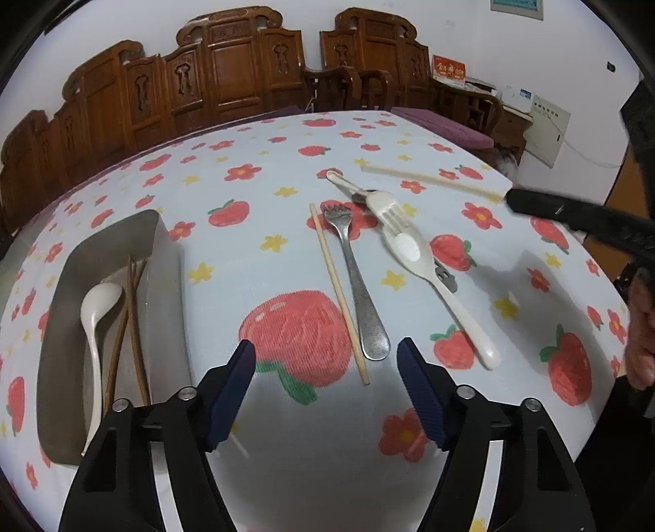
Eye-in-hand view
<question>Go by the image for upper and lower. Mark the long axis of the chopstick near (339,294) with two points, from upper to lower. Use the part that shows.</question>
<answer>(310,203) and (368,384)</answer>
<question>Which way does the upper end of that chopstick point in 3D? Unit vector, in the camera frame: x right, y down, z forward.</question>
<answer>(-0.22, -0.71, 0.67)</answer>
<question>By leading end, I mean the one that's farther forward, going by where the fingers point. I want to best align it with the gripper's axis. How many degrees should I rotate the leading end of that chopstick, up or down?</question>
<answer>Turn it down by 34 degrees.</answer>
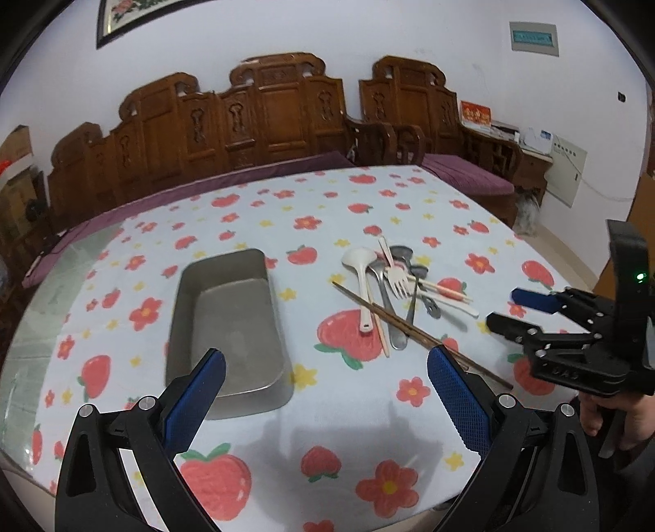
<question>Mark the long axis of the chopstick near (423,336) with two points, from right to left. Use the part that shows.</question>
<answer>(513,388) and (331,284)</answer>
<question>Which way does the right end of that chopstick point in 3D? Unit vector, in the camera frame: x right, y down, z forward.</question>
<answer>(0.76, 0.41, -0.50)</answer>
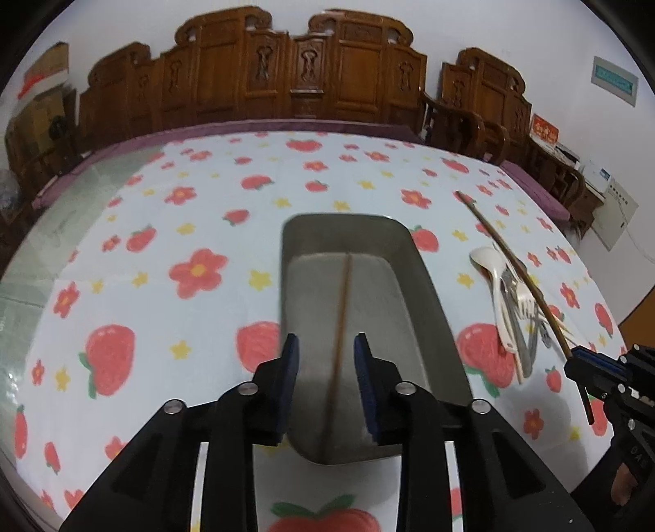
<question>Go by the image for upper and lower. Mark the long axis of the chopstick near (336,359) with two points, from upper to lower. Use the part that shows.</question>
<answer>(348,253) and (322,463)</answer>
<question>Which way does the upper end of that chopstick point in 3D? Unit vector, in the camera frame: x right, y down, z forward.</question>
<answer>(0.13, -0.72, 0.68)</answer>
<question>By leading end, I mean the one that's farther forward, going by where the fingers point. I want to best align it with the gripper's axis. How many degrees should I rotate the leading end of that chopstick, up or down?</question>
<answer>Turn it down by 34 degrees.</answer>
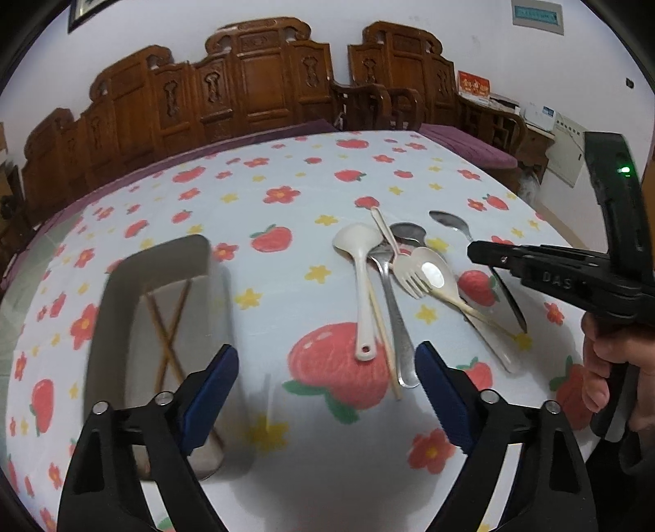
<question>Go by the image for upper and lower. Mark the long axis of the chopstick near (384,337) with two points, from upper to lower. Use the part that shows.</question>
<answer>(367,275) and (400,399)</answer>
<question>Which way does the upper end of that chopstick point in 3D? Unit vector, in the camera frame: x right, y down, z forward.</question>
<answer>(-0.11, -0.70, 0.70)</answer>
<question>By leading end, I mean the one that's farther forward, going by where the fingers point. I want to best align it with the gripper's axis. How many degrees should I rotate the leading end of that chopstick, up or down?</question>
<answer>Turn it down by 32 degrees.</answer>
